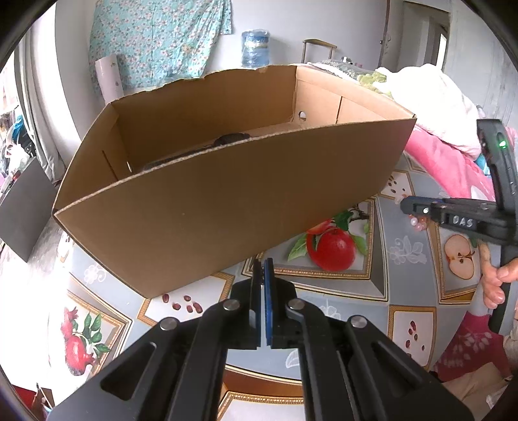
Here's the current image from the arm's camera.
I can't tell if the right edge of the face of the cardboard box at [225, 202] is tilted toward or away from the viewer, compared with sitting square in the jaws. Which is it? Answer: away from the viewer
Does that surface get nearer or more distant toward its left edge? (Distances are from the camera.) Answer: nearer
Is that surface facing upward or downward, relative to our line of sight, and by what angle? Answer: downward by 46°
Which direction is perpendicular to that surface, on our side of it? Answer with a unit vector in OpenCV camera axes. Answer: x=0.46, y=0.70, z=-0.55
